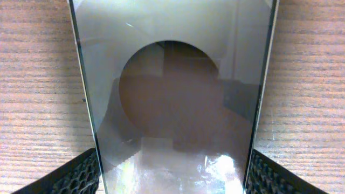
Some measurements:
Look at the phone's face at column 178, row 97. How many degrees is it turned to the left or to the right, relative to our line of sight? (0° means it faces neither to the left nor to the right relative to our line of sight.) 0°
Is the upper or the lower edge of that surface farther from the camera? the lower edge
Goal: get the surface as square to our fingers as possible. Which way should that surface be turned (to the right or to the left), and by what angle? turn it 1° to the right
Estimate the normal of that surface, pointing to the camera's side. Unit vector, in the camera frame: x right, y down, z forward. (-0.03, 0.32, -0.95)
